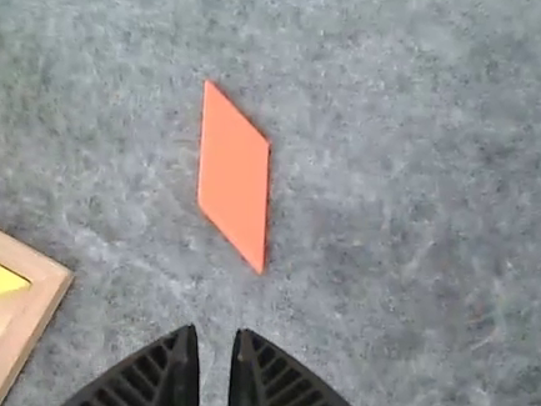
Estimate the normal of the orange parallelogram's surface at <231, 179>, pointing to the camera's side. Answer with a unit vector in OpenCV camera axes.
(0.07, -0.23, -0.97)
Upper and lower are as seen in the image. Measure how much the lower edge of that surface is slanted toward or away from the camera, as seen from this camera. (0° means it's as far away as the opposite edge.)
16 deg toward
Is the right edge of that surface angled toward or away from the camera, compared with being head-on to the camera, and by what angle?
0 deg
